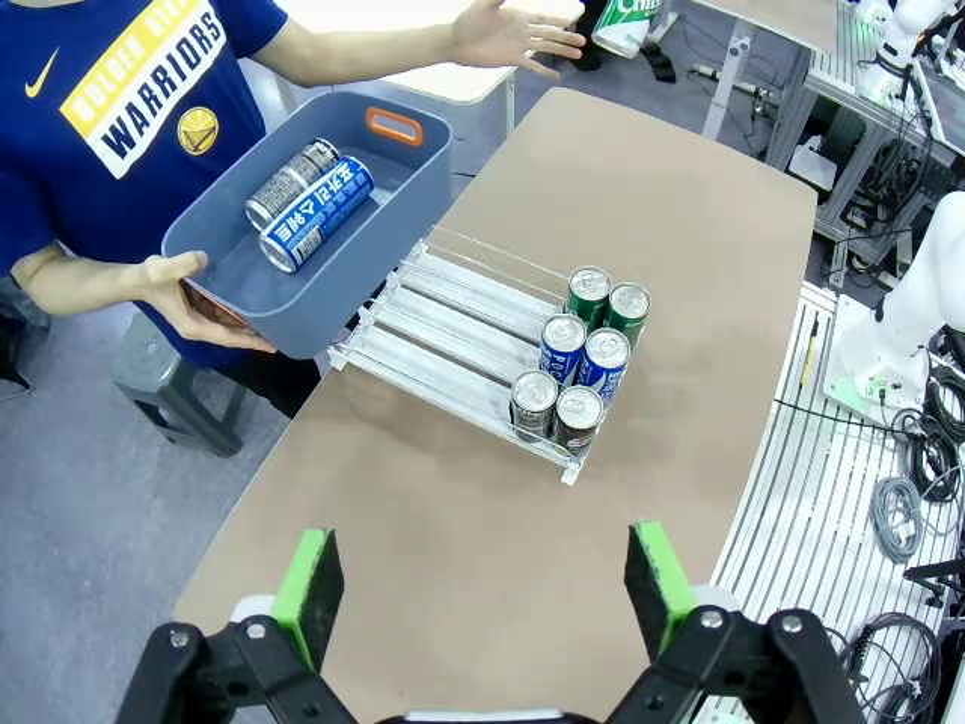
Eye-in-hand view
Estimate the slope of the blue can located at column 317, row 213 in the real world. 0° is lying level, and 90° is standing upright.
2°.
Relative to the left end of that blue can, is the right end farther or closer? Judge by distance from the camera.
Farther.
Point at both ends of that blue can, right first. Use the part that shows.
column 368, row 169 and column 269, row 258
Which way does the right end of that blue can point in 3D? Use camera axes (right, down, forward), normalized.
x=0.57, y=-0.73, z=0.38
